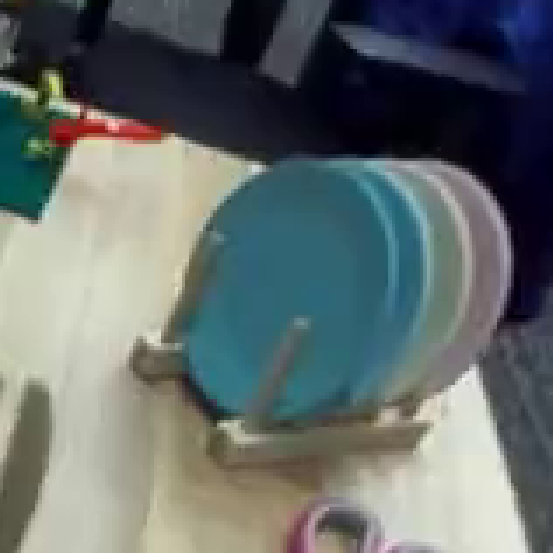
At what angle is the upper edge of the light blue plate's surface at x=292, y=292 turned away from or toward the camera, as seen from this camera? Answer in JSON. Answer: {"direction": "away", "degrees": 7}
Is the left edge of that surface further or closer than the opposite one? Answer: Further
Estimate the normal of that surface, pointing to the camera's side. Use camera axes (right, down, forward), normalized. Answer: x=-0.59, y=-0.10, z=-0.80
